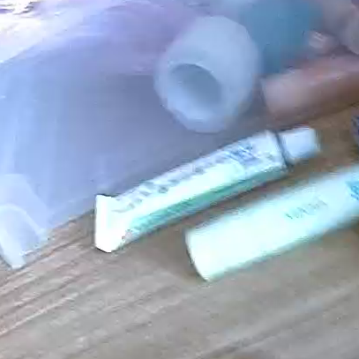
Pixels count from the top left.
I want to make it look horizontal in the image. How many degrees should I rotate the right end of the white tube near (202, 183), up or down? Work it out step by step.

Ends: right (318, 136); left (91, 236)
Result: Turn it 24° down

